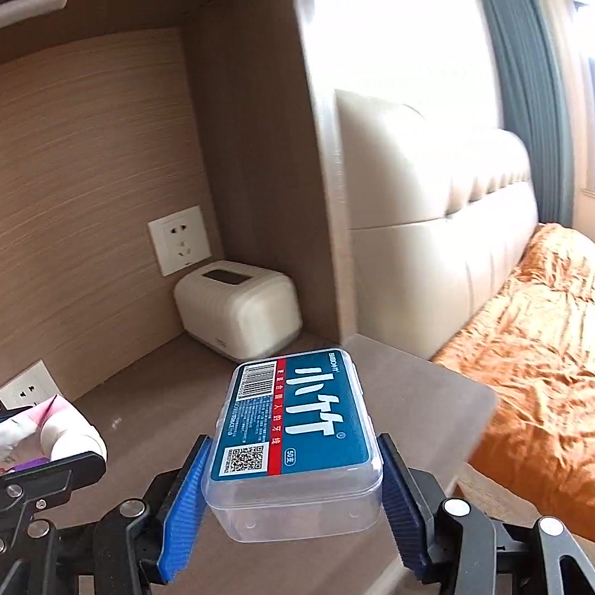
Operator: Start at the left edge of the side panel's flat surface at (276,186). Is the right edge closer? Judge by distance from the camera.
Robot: Yes.
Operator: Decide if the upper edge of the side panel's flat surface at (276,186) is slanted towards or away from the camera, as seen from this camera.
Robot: Towards.
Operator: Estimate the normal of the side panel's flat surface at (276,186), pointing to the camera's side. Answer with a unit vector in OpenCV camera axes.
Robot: x=-0.70, y=0.39, z=-0.60
